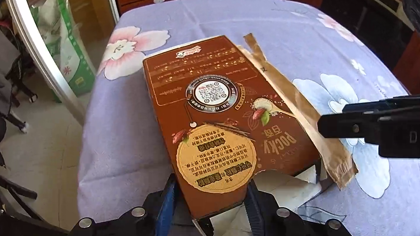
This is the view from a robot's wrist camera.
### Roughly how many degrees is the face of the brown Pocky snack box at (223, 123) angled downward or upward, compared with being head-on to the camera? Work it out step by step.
Normal (right, down, forward): (-0.05, -0.58, -0.82)
Result: upward by 33 deg

